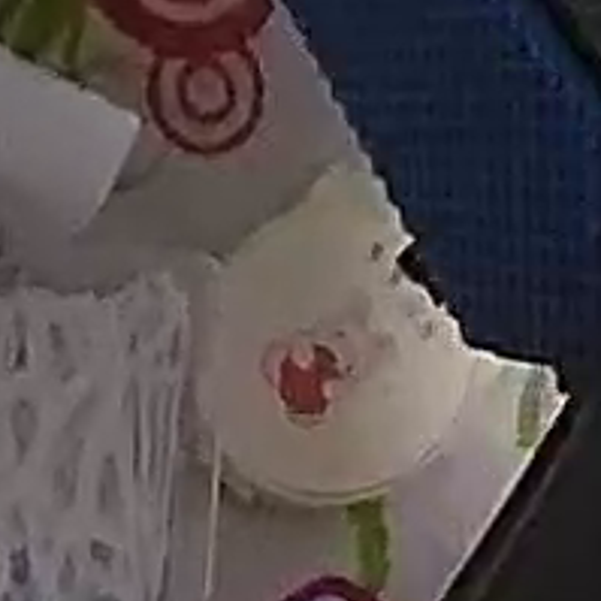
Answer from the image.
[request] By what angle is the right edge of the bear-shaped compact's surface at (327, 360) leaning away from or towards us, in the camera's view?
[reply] away by 27 deg
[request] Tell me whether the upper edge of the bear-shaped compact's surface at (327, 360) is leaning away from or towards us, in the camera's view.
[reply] away
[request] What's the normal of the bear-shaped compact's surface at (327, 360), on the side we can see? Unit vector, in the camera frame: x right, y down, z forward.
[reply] (0.44, -0.17, -0.88)
